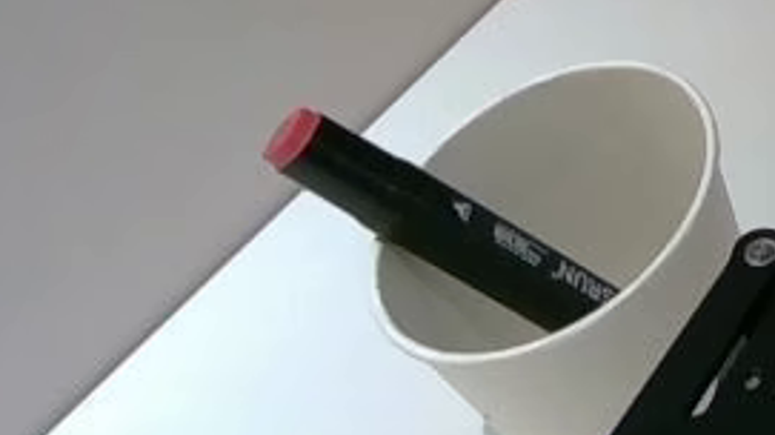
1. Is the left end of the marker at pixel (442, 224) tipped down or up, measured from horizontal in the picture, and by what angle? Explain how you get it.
Ends: left (278, 127); right (601, 319)
Result: Up by 31°.
